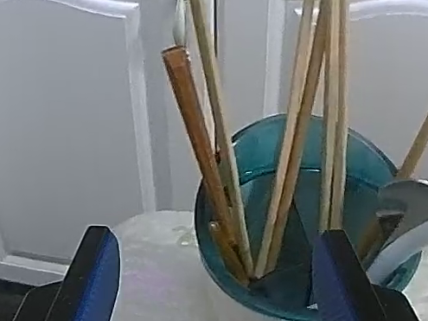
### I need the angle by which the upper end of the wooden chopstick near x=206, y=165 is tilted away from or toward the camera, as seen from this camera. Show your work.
Ends: upper x=173, y=46; lower x=239, y=283
Axis, lower to upper (right, down, forward): x=-0.22, y=-0.83, z=-0.51
Result: 33° toward

